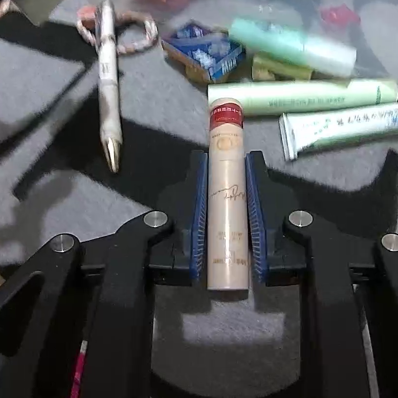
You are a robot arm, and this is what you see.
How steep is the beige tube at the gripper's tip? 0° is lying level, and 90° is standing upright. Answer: 1°
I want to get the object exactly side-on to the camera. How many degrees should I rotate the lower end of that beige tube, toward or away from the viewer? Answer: turn it 24° away from the viewer
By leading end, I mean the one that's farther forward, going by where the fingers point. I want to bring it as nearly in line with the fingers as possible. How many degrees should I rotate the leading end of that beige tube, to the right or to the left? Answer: 0°
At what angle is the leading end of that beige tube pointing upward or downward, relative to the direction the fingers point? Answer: 33° upward
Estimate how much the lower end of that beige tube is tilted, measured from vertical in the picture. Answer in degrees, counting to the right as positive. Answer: 0
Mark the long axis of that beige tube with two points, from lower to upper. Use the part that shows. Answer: (228, 291) and (227, 99)
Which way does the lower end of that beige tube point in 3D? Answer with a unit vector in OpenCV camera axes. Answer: x=-0.04, y=0.93, z=-0.36
